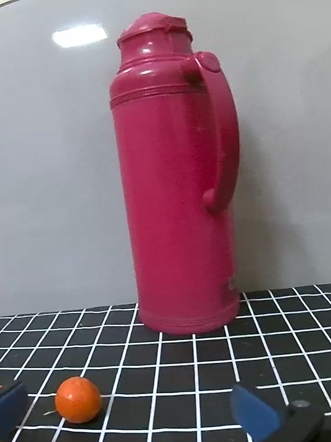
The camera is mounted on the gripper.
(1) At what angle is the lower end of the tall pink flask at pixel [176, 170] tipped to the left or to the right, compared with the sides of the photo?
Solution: to the right by 4°
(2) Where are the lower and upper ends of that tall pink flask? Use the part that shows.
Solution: [182, 333] and [161, 12]
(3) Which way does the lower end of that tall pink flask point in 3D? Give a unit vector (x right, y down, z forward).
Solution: [0.05, 0.98, 0.19]
